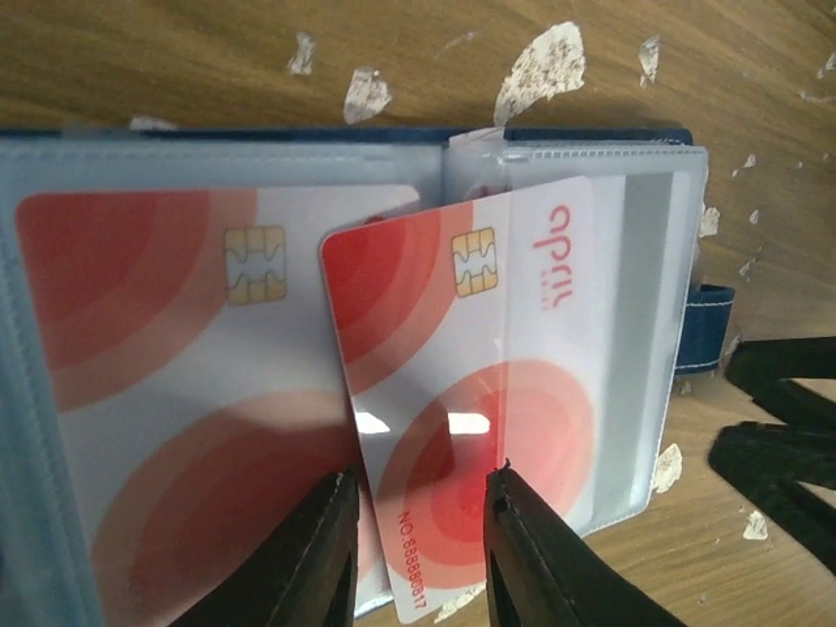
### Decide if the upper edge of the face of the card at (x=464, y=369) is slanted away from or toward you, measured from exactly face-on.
toward

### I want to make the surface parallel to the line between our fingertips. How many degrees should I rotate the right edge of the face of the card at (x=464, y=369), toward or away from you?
turn it toward me by 26 deg

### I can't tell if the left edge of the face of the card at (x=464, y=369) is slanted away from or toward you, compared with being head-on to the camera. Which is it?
toward

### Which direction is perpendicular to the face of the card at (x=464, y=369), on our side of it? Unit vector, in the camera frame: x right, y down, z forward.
(0.45, 0.28, -0.85)

